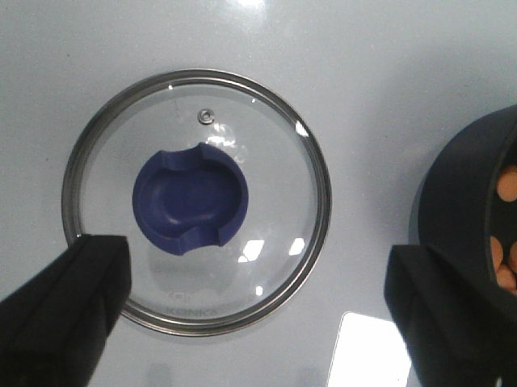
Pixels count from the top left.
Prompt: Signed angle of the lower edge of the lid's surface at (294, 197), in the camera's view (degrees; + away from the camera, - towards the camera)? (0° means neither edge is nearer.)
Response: -1

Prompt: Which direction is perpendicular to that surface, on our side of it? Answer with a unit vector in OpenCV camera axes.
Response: [0.06, -0.02, -1.00]

